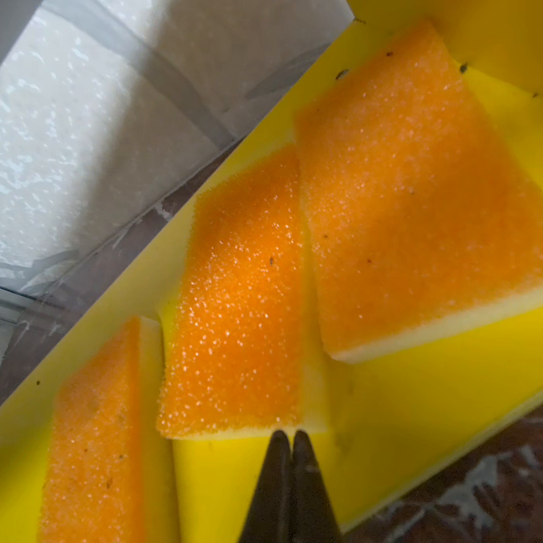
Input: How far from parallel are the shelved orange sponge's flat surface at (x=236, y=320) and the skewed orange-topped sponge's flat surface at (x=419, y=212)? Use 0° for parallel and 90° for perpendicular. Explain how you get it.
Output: Normal (right, down, forward): x=-0.62, y=-0.37, z=-0.69
Other normal: x=-0.62, y=-0.37, z=-0.69
Result: 0°
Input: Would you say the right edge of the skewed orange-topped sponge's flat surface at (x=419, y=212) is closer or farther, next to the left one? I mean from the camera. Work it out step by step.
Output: Normal (right, down, forward): x=-0.62, y=-0.37, z=-0.69
Result: Closer
